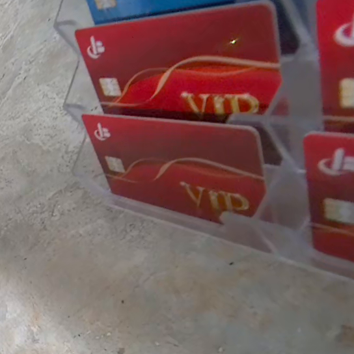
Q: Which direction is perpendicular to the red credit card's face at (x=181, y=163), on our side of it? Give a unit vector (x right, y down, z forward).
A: (-0.61, 0.60, -0.51)
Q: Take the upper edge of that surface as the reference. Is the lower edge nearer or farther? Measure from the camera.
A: farther
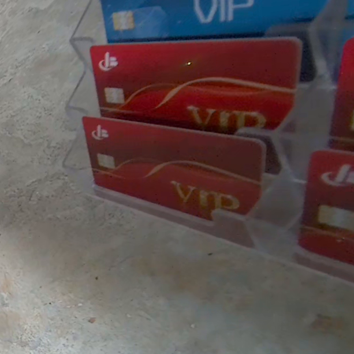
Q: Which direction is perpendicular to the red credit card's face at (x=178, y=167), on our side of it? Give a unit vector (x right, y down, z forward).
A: (-0.61, 0.53, -0.59)
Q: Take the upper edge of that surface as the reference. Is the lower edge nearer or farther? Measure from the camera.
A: farther
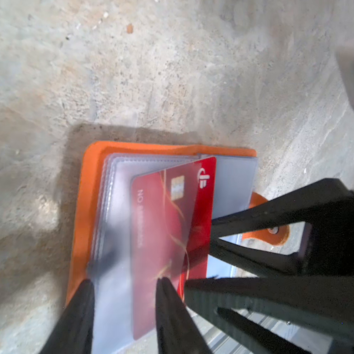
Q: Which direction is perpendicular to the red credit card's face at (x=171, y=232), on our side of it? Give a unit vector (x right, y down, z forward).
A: (0.69, 0.25, -0.68)
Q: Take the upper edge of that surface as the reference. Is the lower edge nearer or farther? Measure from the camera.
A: farther
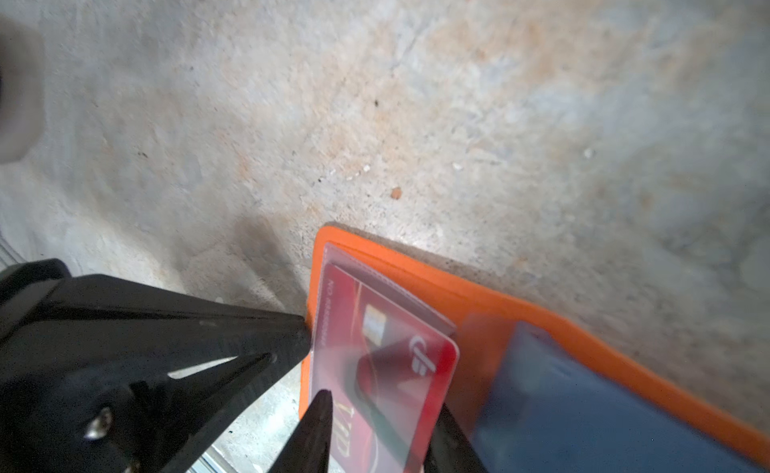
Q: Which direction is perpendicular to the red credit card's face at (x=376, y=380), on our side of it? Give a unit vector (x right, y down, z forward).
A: (-0.63, 0.11, -0.77)
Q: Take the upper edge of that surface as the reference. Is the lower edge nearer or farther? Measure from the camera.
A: farther
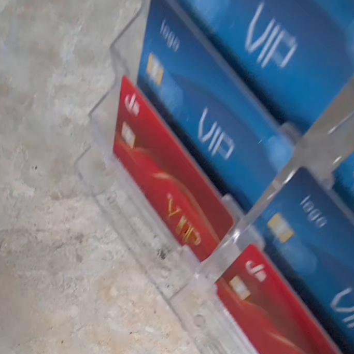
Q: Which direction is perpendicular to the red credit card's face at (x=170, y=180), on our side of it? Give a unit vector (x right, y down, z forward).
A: (-0.75, 0.36, -0.55)
